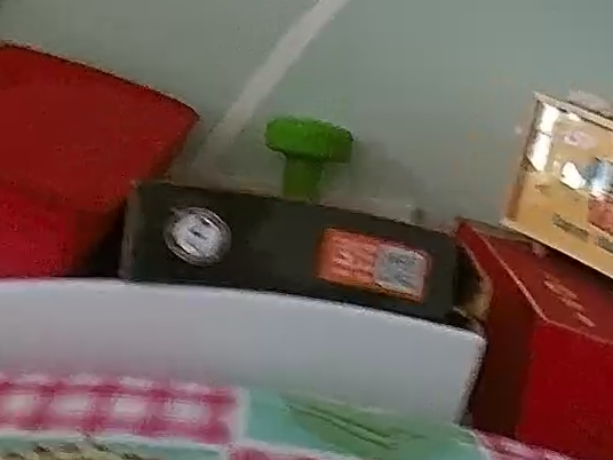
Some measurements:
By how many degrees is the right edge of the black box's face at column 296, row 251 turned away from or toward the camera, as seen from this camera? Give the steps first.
Normal (right, down, forward): (0.18, -0.05, -0.98)
Result: 9° away.
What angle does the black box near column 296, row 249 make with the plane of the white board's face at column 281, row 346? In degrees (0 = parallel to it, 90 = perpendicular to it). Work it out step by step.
Ends: right column 470, row 290; left column 120, row 229
Axis, left to right (right, down, forward): (0.97, 0.17, 0.17)
Other normal: (0.04, 0.08, -1.00)
Result: 7°.
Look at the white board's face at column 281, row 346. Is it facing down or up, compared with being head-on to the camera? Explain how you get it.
Normal (right, down, forward): (0.04, 0.08, -1.00)
Result: Down.
